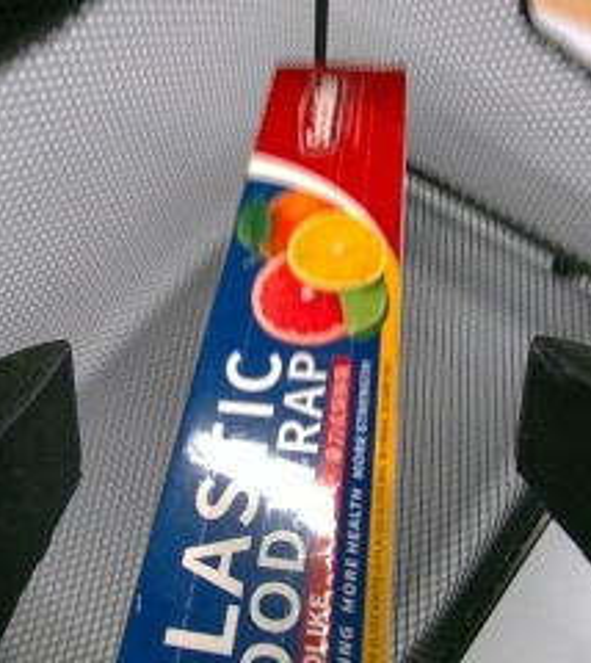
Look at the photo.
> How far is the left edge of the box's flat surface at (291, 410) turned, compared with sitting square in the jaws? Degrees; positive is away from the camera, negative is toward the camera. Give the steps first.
Normal (right, down, forward): x=-0.02, y=-0.58, z=-0.81
Line between the fingertips: x=1.00, y=0.01, z=0.09
Result: 5
